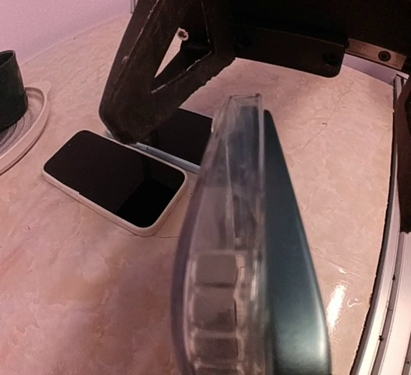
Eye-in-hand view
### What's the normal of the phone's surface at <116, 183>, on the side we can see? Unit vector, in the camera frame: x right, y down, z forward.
(0.02, -0.61, -0.79)

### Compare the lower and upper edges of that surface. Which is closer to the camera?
the lower edge

